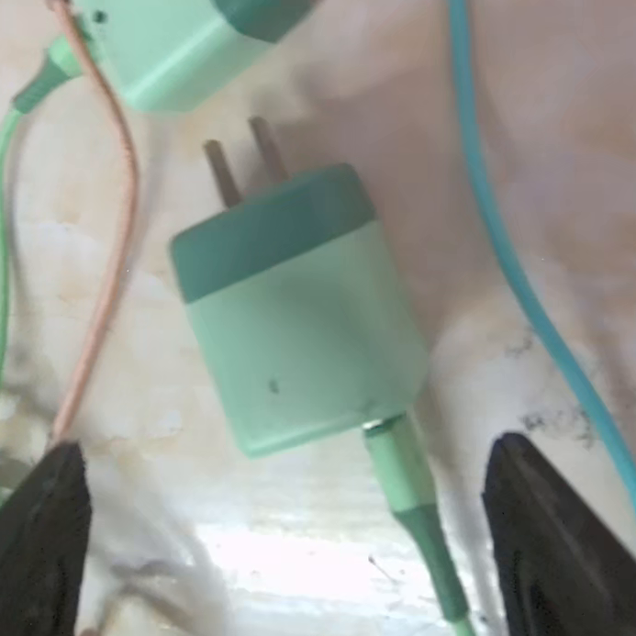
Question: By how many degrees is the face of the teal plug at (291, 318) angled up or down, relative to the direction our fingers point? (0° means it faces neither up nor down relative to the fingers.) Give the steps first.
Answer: Normal (right, down, forward): [-0.33, 0.24, -0.91]
Fingers: [-0.05, -0.69, 0.72]
Result: up by 29 degrees

